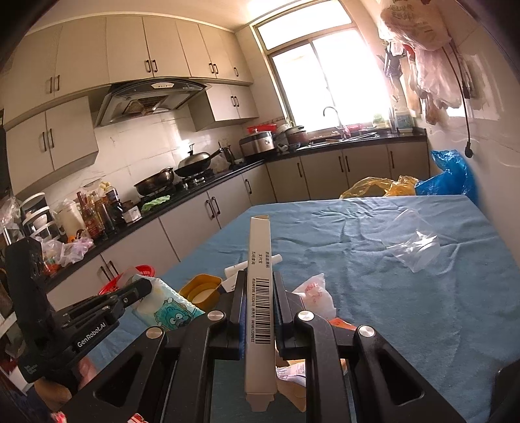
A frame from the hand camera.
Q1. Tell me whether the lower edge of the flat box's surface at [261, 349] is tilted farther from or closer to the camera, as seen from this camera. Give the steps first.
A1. Normal (right, down, forward): x=0.08, y=-0.78, z=-0.62
Result: Closer to the camera.

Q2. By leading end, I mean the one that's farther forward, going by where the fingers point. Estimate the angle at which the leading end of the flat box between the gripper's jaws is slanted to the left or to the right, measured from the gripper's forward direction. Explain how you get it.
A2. Ends: upper [260, 216]; lower [258, 411]
Axis, lower to upper (right, down, forward): x=0.00, y=-0.64, z=0.76
Fingers: x=-0.02, y=-0.19, z=0.98
Result: 1° to the right.

